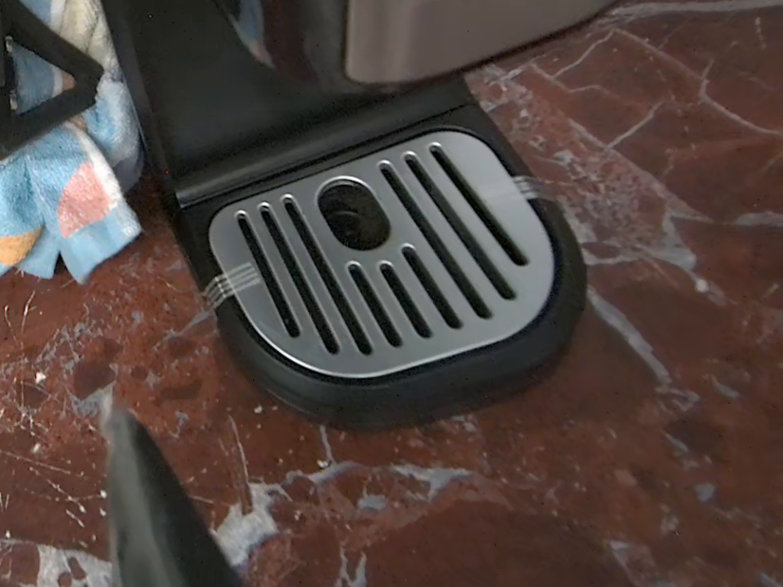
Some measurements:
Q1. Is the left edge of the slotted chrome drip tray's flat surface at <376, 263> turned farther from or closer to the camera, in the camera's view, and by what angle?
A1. 8° closer

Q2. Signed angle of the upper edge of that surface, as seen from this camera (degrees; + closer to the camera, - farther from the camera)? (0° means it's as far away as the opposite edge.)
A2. -24

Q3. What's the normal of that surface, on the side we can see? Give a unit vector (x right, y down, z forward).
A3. x=0.14, y=-0.37, z=-0.92

